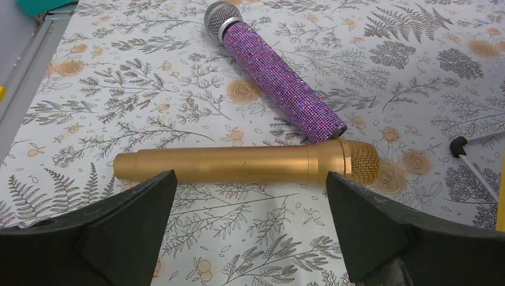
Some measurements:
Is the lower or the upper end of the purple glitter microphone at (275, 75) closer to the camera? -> Lower.
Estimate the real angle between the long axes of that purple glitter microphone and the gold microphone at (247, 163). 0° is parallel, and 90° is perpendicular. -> 56°.
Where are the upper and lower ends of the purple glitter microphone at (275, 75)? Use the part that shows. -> (209, 5) and (335, 140)
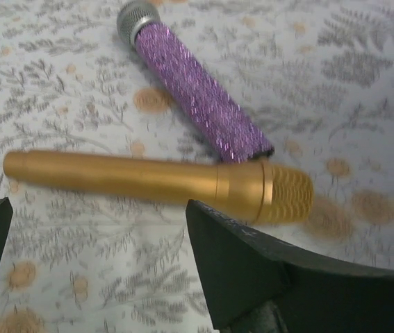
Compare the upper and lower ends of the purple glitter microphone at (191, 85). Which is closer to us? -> Lower.
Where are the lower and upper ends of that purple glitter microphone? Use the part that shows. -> (257, 164) and (124, 6)
